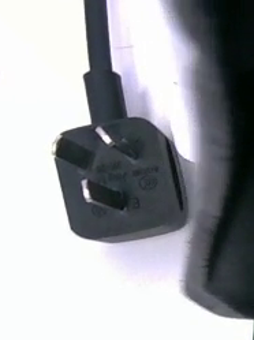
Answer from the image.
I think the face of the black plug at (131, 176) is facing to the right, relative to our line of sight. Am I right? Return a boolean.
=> False
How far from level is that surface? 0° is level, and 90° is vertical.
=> 5 degrees.
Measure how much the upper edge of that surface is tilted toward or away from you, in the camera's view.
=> Away by 20 degrees.
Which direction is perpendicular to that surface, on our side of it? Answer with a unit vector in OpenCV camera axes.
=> x=-0.37, y=-0.33, z=-0.87
